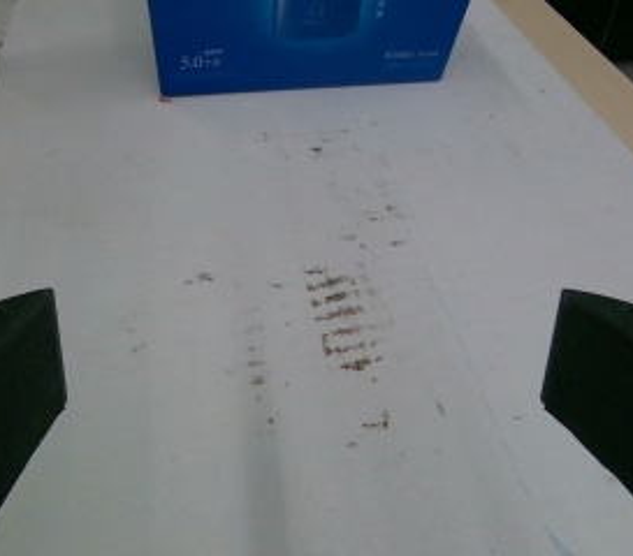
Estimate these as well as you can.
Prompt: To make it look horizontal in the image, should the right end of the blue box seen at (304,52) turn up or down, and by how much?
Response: turn it 1 deg down

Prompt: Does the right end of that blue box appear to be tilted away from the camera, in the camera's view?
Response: yep

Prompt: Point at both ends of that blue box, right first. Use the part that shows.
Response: (462,49) and (155,55)

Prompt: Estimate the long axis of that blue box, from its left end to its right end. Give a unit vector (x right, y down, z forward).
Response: x=0.97, y=-0.08, z=0.25

